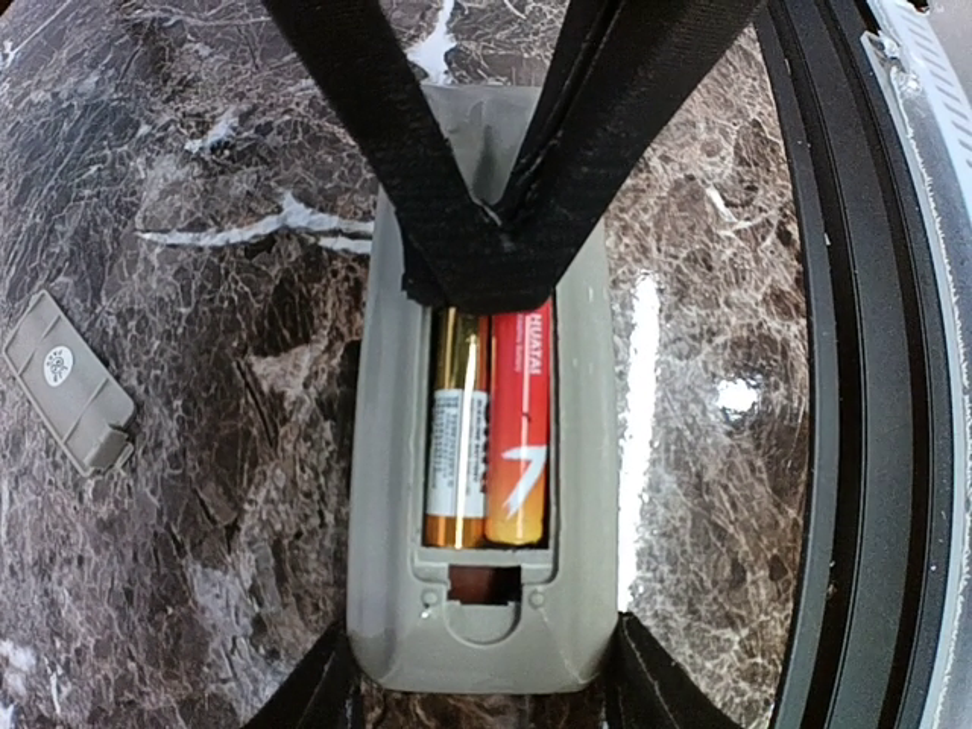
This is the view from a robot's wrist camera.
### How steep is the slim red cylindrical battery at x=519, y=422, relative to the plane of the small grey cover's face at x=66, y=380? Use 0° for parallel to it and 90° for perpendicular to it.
4 degrees

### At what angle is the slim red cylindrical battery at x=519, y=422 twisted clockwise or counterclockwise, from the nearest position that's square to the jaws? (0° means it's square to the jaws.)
clockwise by 5 degrees

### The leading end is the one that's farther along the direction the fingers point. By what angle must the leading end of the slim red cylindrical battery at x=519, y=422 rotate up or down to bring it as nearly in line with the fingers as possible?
turn it down by 55 degrees

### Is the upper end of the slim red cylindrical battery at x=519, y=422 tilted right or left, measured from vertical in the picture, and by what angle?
right by 3 degrees

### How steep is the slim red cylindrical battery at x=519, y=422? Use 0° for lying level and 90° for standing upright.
4 degrees

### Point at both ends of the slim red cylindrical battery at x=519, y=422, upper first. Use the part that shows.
x=524, y=300 and x=512, y=543

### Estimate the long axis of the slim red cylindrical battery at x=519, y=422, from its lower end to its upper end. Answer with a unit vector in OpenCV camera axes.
x=0.05, y=-0.98, z=0.20

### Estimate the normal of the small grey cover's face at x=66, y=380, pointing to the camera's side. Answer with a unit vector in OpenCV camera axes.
x=0.02, y=-0.28, z=-0.96

